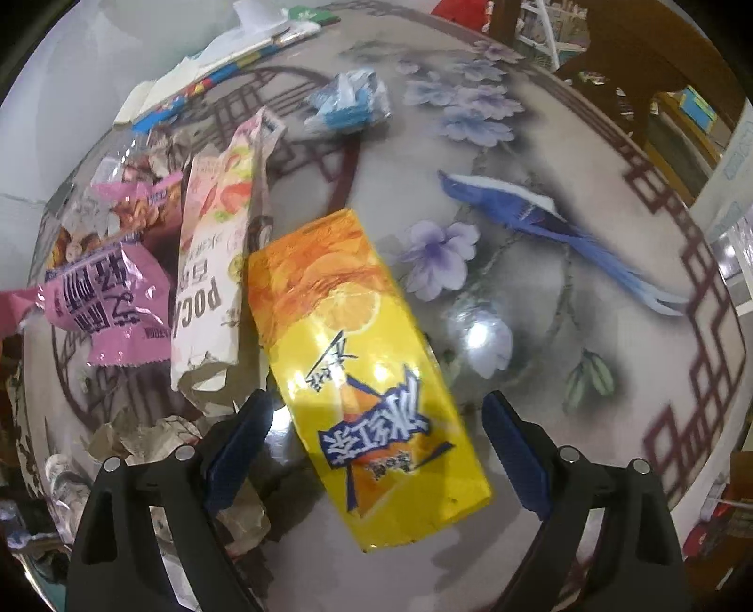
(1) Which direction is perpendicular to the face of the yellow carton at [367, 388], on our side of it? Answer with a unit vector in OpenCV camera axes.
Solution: [-0.10, -0.24, -0.97]
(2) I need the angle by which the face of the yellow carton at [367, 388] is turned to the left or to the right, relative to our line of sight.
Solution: 7° to the left
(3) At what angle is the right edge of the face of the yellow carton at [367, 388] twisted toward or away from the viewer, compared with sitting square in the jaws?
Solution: 6° toward the viewer
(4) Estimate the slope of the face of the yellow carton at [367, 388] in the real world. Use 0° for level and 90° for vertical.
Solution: 3°
